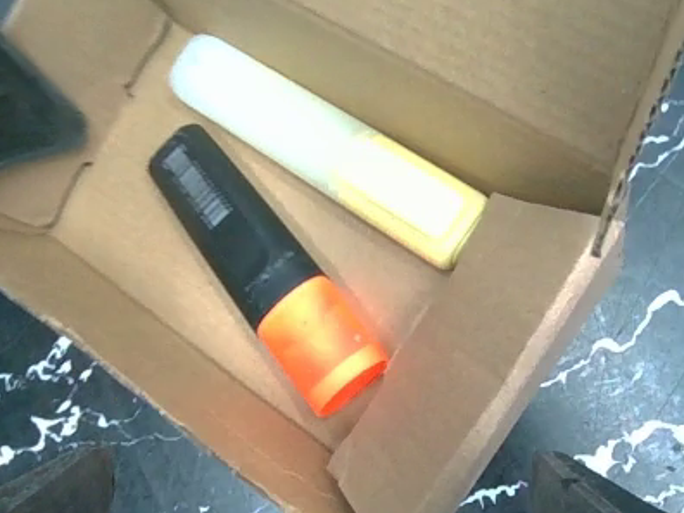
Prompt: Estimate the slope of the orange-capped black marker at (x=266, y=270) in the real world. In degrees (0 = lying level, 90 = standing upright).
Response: 15 degrees.

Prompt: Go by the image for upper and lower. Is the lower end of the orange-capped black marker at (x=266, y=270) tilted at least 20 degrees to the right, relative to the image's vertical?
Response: Yes.

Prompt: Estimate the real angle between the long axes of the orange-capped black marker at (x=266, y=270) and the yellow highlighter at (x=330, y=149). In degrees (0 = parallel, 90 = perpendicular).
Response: 14 degrees.

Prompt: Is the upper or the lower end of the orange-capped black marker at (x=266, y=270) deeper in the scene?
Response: The upper end.

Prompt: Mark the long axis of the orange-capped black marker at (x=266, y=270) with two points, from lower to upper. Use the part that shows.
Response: (x=357, y=395) and (x=168, y=137)

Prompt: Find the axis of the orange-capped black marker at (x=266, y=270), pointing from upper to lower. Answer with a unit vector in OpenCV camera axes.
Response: x=0.54, y=0.68, z=-0.50

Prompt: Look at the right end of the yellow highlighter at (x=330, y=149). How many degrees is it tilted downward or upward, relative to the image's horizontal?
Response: Downward by 32 degrees.

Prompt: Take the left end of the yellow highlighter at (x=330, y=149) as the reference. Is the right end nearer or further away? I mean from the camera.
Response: Nearer.

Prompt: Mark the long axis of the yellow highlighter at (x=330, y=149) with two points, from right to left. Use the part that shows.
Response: (x=470, y=238) and (x=179, y=55)

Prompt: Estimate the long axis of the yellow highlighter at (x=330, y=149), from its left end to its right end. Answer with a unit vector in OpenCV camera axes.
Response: x=0.72, y=0.50, z=-0.48

